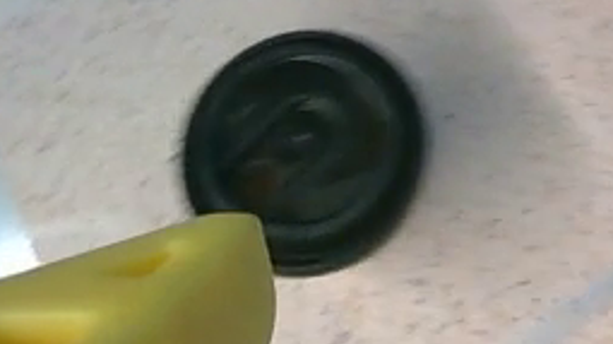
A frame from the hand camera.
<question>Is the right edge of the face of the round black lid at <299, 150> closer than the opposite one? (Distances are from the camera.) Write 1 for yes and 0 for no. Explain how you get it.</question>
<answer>Normal (right, down, forward): x=-0.25, y=-0.15, z=-0.96
Result: 1</answer>
